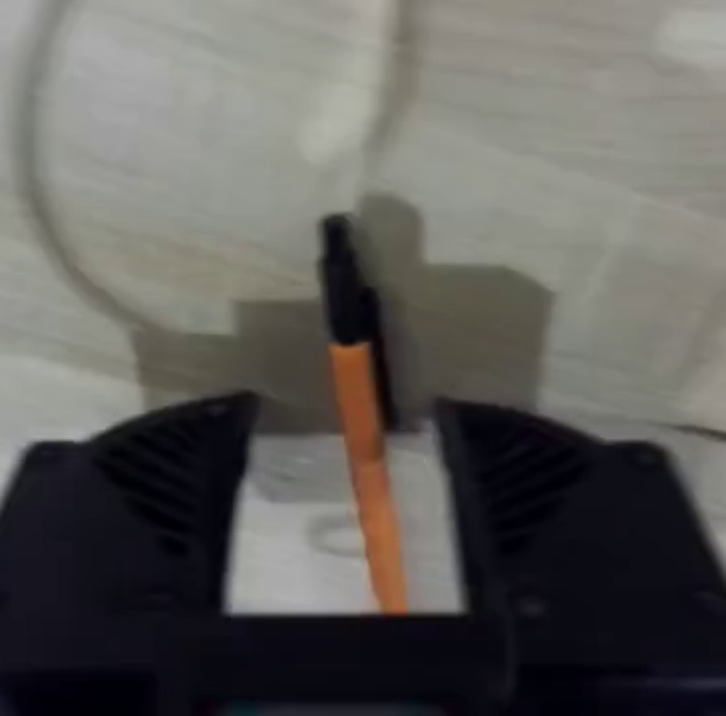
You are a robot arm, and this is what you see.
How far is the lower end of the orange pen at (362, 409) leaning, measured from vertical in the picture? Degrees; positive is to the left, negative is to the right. -8
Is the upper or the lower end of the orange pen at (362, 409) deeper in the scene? Lower.
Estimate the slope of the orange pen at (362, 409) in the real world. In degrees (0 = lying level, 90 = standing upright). 1°.
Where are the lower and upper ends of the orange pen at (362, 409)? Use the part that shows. (389, 613) and (337, 215)
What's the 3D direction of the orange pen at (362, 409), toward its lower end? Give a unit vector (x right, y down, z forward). x=0.11, y=0.84, z=0.54
